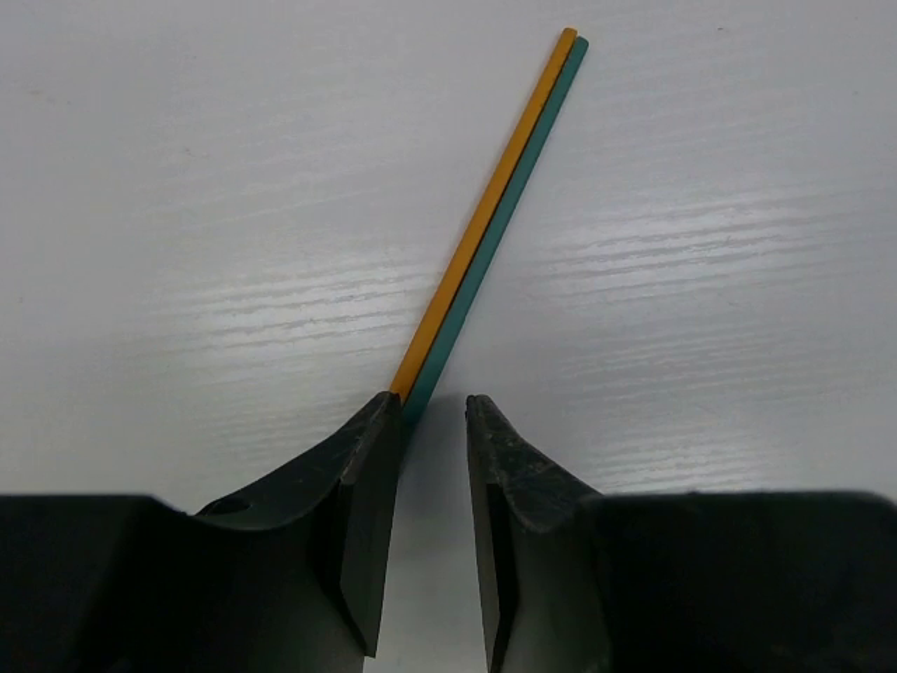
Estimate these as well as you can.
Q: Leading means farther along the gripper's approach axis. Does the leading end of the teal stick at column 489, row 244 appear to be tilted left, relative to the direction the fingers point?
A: No.
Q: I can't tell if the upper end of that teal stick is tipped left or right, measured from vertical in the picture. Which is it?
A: Right.
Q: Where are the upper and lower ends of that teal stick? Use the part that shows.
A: column 584, row 38 and column 406, row 424
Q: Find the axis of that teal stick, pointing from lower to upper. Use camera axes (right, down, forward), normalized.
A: x=0.42, y=-0.91, z=-0.02
